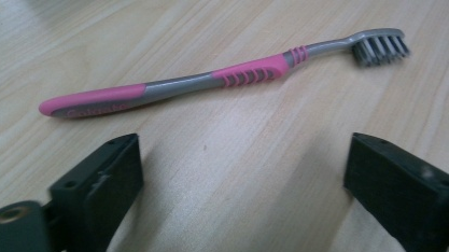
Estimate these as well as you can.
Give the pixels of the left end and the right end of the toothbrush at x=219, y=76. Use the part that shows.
x=42, y=118 and x=409, y=31

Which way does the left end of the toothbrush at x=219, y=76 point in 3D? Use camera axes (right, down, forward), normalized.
(-0.96, 0.25, -0.15)

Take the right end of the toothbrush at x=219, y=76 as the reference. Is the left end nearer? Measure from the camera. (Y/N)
Y

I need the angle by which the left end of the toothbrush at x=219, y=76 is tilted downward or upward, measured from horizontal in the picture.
13° down

